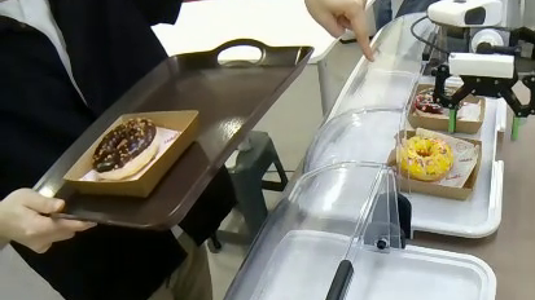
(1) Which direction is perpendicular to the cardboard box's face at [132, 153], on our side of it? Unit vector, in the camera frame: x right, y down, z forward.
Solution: [-0.23, -0.78, -0.58]
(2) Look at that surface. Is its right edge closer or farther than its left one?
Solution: closer
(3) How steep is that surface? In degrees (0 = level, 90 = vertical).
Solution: 4 deg
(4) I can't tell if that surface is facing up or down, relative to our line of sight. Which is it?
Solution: up
